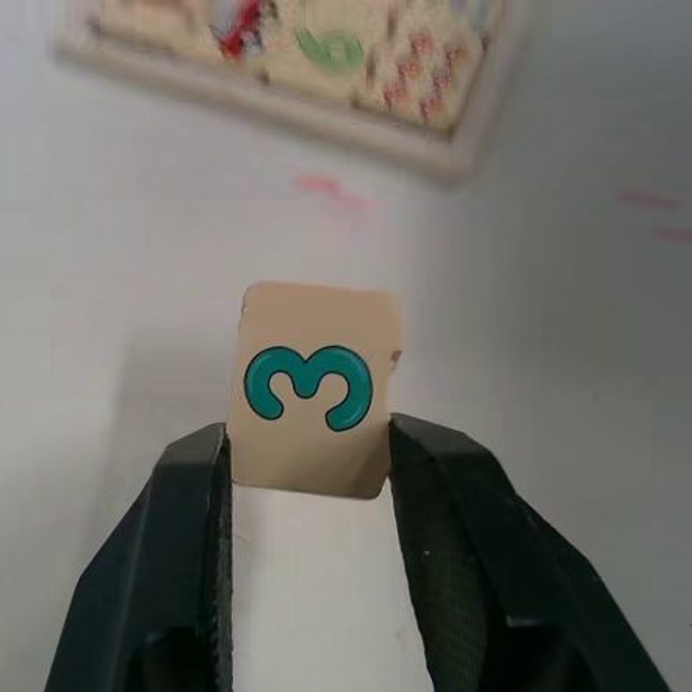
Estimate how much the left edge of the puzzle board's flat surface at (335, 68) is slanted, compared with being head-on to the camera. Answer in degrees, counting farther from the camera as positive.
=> -8
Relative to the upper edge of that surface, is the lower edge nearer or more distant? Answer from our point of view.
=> Nearer.
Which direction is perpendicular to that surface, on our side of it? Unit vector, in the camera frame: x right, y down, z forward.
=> [0.13, -0.34, -0.93]
